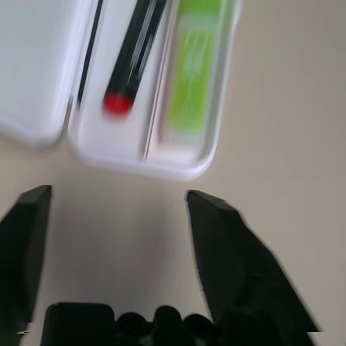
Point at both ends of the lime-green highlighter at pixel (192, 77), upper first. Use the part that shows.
(201, 0) and (185, 144)
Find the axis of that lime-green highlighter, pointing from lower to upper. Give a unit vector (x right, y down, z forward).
x=0.11, y=-0.99, z=0.11
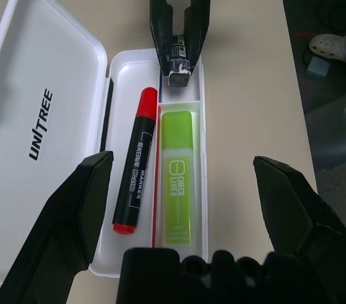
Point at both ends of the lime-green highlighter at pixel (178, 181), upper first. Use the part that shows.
(177, 111) and (179, 254)
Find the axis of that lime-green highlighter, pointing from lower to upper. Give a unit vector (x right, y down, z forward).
x=-0.01, y=-0.93, z=0.36
